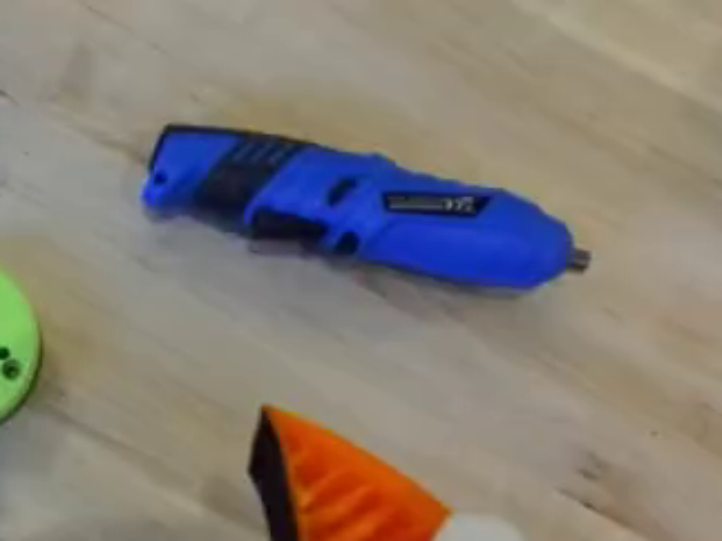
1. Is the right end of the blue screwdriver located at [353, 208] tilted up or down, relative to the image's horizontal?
down
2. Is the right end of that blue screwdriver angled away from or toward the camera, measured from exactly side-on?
away
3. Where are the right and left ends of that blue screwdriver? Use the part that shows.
[587, 266] and [151, 157]
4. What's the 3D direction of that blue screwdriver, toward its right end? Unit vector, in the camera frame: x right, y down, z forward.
x=0.93, y=0.28, z=0.23
